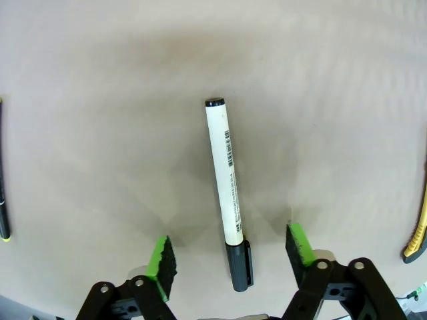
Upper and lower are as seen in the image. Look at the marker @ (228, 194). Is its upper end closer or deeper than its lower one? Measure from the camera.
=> closer
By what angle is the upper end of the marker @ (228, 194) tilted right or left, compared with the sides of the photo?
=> left by 9 deg
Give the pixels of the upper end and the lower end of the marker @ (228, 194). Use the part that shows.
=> (212, 98) and (242, 291)
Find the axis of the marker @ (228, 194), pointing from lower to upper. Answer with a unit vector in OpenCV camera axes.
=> [-0.16, -0.93, -0.32]
